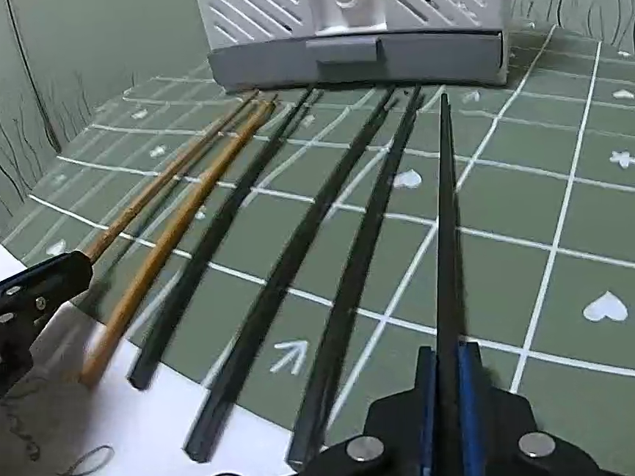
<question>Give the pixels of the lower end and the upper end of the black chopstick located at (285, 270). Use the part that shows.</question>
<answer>(194, 460) and (394, 88)</answer>
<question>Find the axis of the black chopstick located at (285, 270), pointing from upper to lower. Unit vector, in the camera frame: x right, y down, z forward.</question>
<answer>[-0.36, 0.67, -0.65]</answer>
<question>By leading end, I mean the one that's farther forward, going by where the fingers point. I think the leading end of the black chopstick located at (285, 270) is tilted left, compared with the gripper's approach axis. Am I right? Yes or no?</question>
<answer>No.</answer>
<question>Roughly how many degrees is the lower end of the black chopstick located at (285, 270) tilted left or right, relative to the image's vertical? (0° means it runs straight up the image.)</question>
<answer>28° left.</answer>
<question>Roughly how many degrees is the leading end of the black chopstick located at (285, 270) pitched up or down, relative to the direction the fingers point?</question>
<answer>30° up.</answer>
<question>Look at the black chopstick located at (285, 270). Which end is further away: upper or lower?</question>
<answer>The upper end.</answer>
